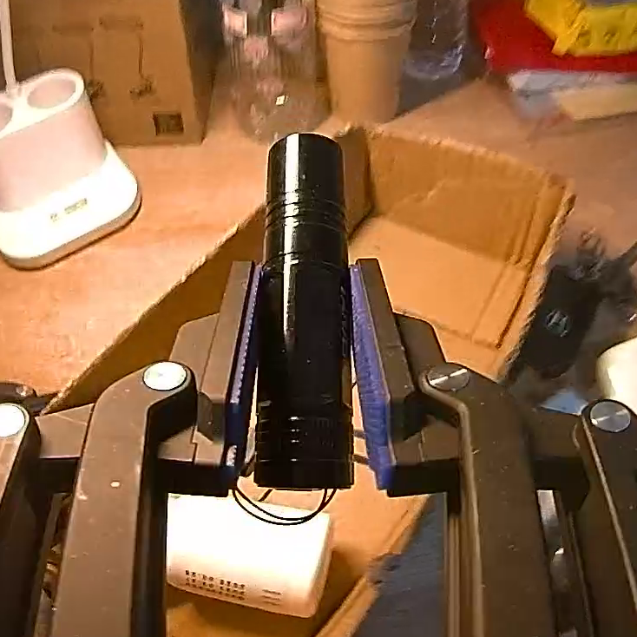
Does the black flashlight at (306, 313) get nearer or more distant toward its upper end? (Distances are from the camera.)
More distant
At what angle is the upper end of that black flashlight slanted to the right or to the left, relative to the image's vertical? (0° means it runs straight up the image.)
1 degree right
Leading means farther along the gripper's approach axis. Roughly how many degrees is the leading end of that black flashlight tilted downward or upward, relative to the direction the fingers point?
39 degrees up
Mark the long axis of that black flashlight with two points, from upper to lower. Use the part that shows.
(310, 132) and (302, 492)
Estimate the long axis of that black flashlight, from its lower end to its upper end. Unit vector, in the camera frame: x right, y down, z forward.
[0.01, -0.96, 0.29]
